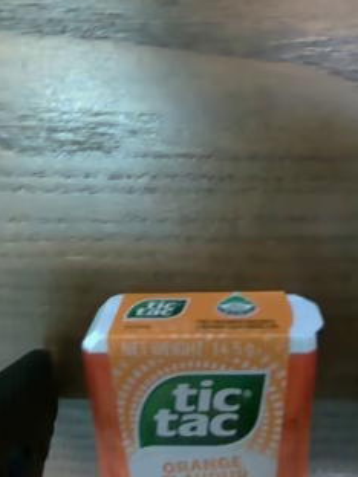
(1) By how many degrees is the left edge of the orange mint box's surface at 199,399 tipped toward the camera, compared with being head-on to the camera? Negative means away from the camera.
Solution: -1
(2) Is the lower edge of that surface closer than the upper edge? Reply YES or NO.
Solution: NO
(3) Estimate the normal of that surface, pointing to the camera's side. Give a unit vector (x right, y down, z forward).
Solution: [-0.06, 0.35, -0.94]
